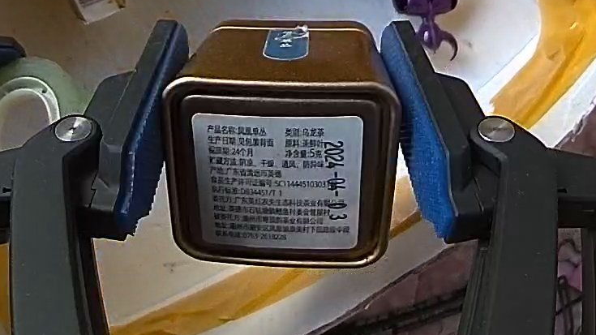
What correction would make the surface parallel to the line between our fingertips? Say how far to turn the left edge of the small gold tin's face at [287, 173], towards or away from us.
Turn it 2 degrees towards us
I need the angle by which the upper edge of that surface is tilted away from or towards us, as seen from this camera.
26 degrees towards us
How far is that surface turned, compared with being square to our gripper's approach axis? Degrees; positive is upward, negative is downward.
20
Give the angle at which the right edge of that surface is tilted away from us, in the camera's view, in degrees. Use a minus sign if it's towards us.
-1
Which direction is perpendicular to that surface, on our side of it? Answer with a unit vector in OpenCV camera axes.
[0.00, 0.42, -0.91]
